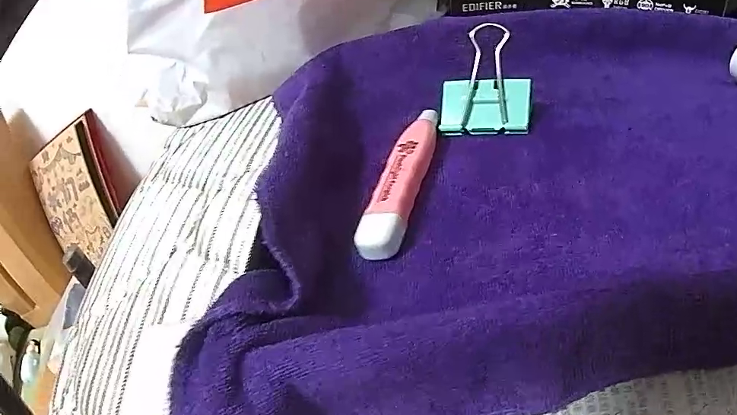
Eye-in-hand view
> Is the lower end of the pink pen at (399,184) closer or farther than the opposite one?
closer
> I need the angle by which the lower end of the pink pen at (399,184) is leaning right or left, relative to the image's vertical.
23 deg left
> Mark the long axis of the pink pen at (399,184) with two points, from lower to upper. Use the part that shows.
(370,260) and (432,109)
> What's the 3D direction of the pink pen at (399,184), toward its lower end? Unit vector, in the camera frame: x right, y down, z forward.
x=-0.29, y=0.69, z=-0.66
